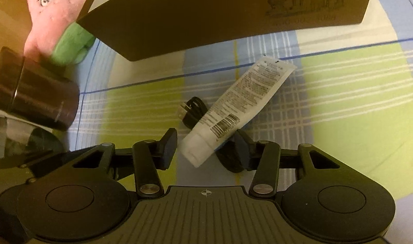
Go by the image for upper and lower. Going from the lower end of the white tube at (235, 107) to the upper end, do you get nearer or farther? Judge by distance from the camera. Farther
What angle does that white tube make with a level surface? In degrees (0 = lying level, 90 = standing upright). 20°
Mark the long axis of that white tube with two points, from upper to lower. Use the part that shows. (284, 55) and (184, 156)
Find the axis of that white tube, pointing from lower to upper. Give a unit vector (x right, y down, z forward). [0.71, -0.67, 0.23]
